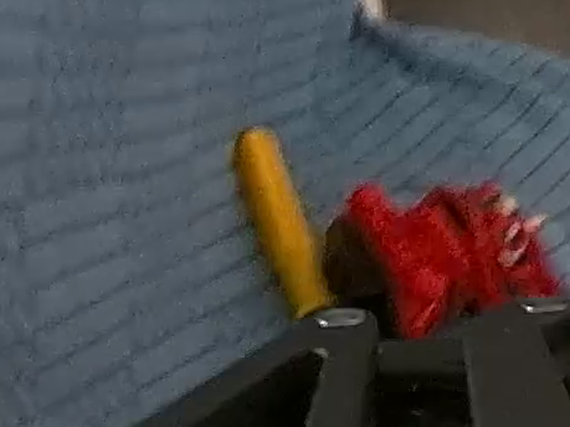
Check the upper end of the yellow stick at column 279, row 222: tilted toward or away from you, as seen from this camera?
away

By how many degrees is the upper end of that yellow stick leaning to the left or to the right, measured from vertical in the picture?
20 degrees left

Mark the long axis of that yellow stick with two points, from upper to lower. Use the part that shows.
column 247, row 129 and column 314, row 314

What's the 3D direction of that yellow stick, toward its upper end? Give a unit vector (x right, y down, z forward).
(-0.33, -0.90, 0.28)

